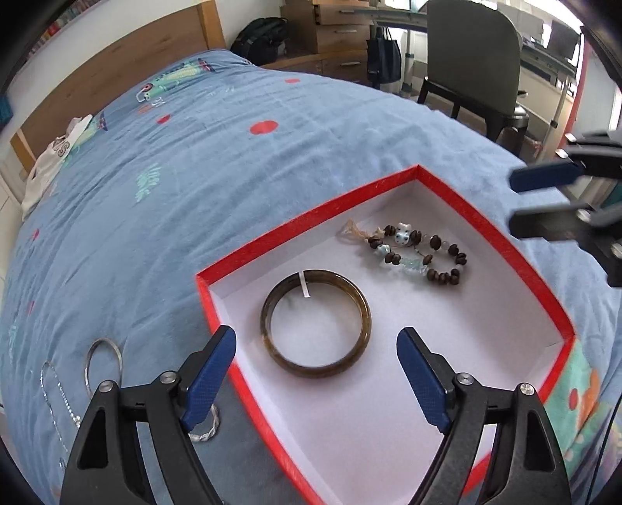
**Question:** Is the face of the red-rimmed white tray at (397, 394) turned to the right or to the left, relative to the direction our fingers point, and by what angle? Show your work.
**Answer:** Normal (right, down, forward): x=-0.09, y=-0.52, z=-0.85
Fingers: x=0.01, y=-0.21, z=0.98
Result: To the left by 6°.

